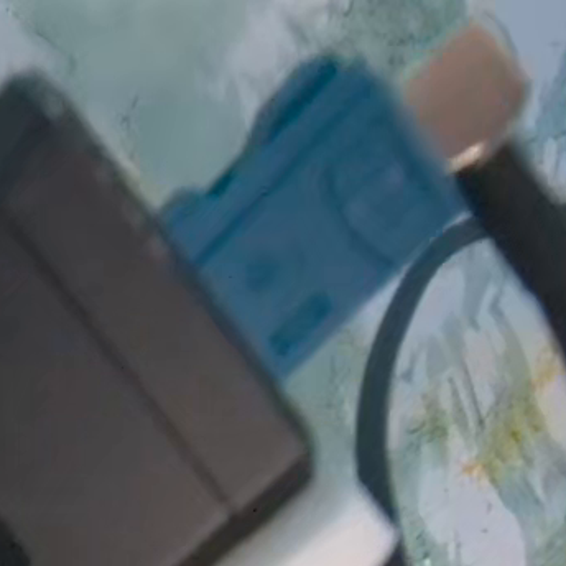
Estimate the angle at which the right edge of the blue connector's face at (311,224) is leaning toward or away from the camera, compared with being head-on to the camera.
20° away from the camera
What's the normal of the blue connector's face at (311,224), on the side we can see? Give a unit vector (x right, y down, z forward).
x=0.32, y=-0.07, z=-0.94
